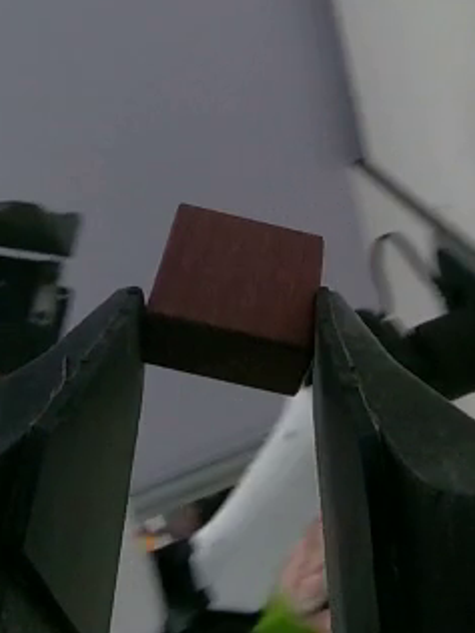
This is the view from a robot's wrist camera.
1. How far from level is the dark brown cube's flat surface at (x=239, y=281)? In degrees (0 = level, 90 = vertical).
77°
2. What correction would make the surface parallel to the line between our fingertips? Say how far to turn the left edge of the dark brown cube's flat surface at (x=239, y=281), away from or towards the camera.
turn it 9° away from the camera
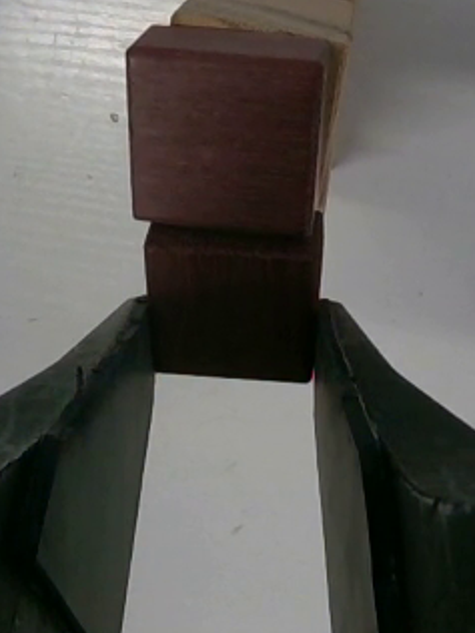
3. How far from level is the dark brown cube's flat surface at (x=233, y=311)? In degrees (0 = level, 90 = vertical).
4°
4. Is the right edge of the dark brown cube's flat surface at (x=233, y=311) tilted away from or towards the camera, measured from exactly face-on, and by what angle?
9° towards
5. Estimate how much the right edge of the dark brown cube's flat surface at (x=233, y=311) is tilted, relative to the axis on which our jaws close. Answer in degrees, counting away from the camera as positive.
-5
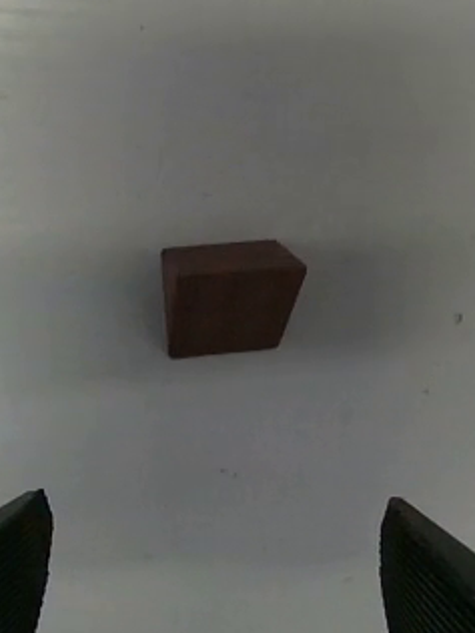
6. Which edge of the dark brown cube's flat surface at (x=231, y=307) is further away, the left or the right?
right
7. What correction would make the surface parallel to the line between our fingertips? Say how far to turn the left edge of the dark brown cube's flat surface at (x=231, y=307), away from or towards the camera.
turn it 11° away from the camera
